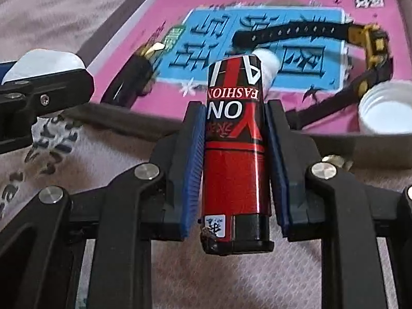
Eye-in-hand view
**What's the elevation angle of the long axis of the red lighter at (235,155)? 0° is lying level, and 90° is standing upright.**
7°

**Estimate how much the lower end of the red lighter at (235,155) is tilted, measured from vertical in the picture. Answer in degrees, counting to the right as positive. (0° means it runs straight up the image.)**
0

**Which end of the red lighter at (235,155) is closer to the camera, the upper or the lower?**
lower

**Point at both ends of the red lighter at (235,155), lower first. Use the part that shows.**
(236,255) and (235,54)

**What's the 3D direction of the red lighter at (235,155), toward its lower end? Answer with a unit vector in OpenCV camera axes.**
[-0.05, 0.92, -0.38]

